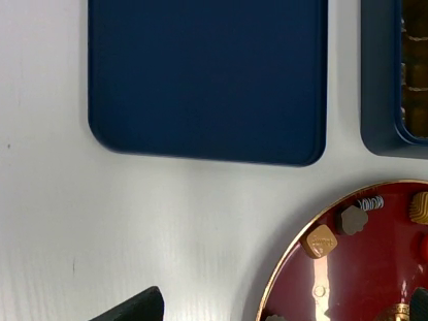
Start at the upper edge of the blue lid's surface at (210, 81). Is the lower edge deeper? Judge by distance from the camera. no
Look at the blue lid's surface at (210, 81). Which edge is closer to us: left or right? left
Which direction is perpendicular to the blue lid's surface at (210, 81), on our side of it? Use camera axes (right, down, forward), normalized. x=0.15, y=-0.18, z=-0.97
